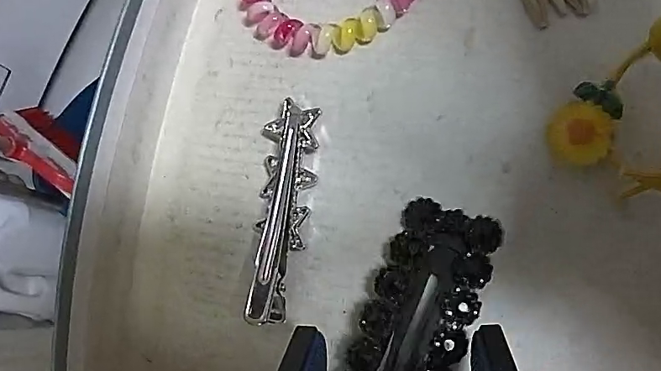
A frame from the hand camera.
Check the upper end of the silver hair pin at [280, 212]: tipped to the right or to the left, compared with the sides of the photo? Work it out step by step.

Ends: upper [298, 99]; lower [265, 326]
Result: to the right

